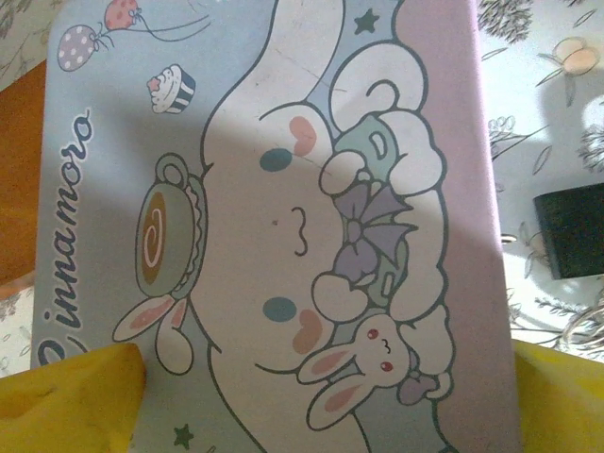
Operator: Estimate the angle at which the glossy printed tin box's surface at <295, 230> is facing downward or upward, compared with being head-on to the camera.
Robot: 4° upward
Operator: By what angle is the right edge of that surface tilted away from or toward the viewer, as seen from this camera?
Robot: 23° toward the viewer
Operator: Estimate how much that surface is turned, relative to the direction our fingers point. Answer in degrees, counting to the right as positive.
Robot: -23
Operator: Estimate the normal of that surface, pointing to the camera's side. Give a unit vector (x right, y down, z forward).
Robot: [-0.37, -0.08, -0.93]
